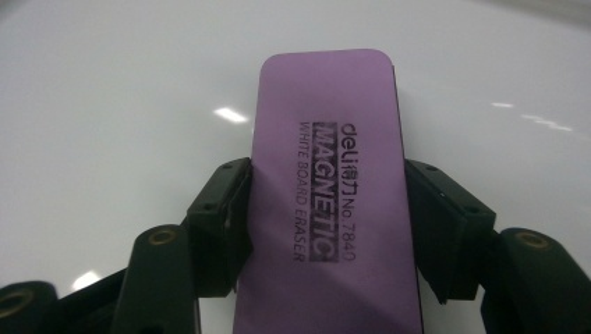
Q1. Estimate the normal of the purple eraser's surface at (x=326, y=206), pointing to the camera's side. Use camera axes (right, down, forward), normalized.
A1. [-0.11, -0.34, -0.93]

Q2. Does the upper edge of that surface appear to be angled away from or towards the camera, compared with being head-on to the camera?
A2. away

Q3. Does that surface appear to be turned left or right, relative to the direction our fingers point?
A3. left

